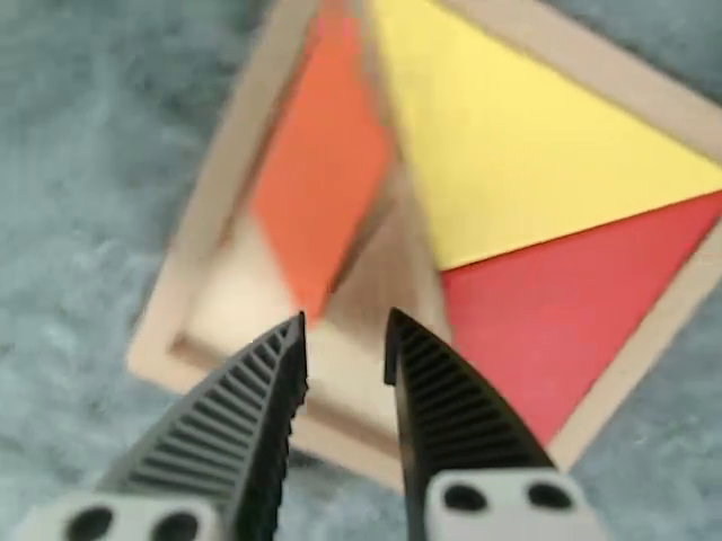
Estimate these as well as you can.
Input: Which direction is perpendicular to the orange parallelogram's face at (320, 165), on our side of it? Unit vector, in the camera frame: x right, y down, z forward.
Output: x=-0.04, y=0.32, z=-0.95
